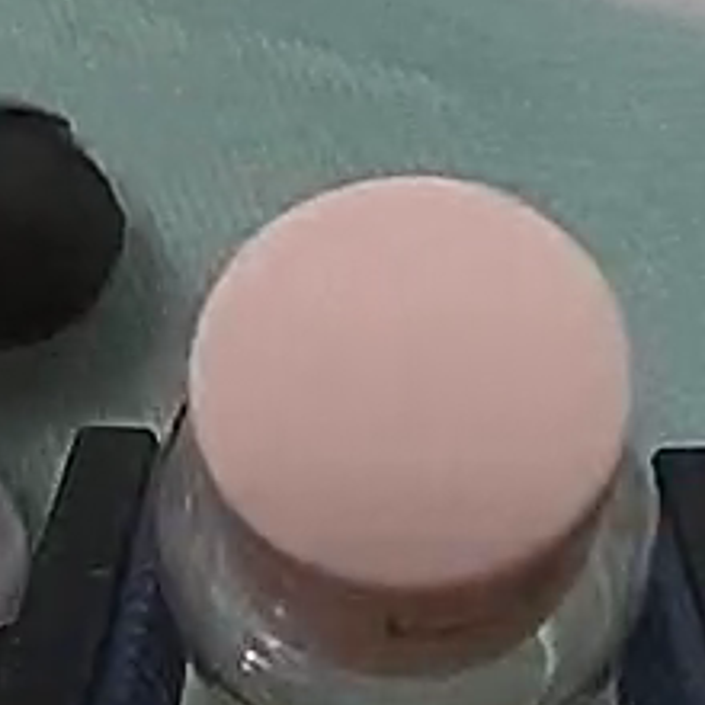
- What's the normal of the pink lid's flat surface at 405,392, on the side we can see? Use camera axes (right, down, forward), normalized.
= x=-0.06, y=-0.32, z=-0.94
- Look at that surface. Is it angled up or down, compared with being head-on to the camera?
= up
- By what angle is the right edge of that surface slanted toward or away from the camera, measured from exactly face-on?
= toward the camera by 2°
